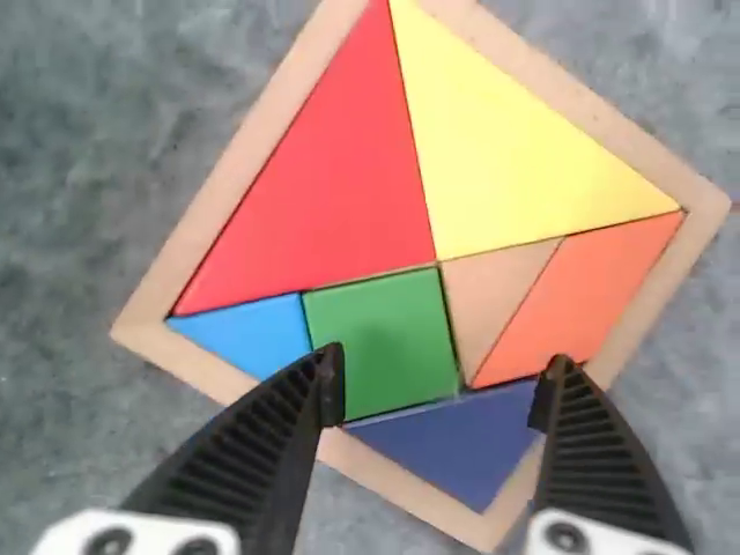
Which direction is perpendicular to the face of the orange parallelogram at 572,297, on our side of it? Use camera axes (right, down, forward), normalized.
[0.06, 0.10, -0.99]

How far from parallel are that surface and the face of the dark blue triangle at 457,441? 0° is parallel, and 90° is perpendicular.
1°

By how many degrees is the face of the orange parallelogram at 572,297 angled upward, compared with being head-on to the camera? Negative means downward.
-9

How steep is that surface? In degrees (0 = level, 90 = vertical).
1°

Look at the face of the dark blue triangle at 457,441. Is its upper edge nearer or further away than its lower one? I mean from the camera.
Nearer

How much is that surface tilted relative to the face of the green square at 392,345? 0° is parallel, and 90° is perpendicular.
2°

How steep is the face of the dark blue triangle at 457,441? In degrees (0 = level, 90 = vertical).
2°

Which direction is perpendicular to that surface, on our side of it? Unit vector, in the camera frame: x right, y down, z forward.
[0.04, 0.12, -0.99]

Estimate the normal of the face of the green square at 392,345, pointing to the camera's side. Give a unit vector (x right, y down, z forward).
[0.04, 0.09, -0.99]

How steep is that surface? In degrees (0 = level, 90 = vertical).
2°

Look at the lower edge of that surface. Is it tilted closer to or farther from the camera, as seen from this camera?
Farther

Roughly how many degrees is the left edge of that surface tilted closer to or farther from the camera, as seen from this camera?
5° closer

